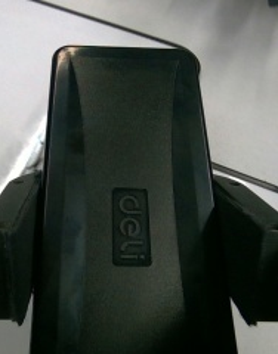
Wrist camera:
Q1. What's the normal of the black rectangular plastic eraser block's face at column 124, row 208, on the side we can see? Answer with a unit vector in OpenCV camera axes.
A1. (0.17, -0.36, -0.92)

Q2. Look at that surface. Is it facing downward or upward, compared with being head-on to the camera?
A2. up

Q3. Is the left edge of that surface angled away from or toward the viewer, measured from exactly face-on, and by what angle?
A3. 8 deg toward

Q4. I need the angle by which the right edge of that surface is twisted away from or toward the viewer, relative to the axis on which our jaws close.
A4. 2 deg away

